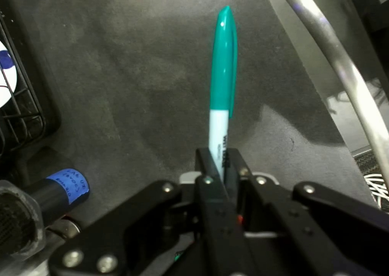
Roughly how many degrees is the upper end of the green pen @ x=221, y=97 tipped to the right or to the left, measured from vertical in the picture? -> to the right by 4°
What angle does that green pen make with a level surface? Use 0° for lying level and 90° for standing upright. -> 9°
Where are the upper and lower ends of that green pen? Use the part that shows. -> x=228, y=6 and x=215, y=180
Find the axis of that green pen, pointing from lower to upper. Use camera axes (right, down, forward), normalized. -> x=0.07, y=-1.00, z=-0.05
